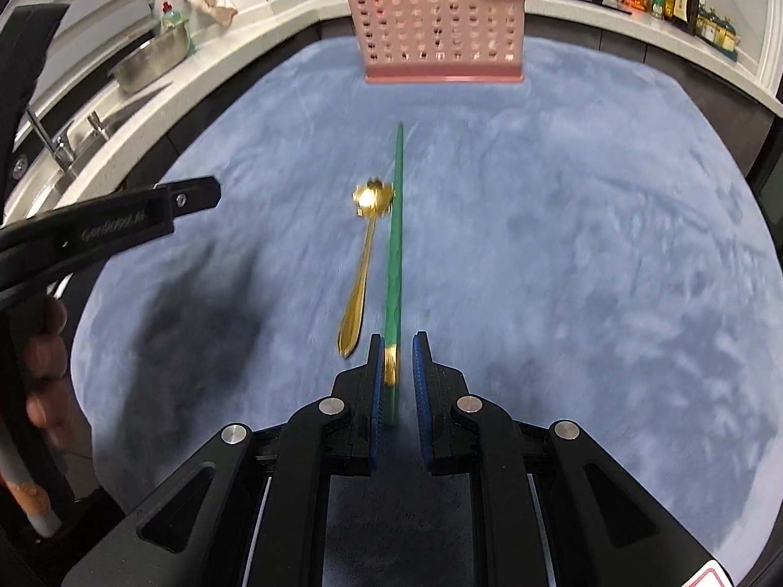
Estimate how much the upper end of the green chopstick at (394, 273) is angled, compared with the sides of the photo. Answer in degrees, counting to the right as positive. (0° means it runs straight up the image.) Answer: 2
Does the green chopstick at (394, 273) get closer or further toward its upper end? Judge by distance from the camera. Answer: further
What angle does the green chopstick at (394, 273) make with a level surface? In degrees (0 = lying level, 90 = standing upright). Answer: 1 degree
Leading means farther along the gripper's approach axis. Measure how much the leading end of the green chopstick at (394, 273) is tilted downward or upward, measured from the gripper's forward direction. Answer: up by 42 degrees
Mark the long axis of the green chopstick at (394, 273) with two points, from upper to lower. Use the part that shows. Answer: (400, 122) and (389, 424)
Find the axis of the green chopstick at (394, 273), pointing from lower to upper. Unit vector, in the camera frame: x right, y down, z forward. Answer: x=0.04, y=-0.88, z=0.48
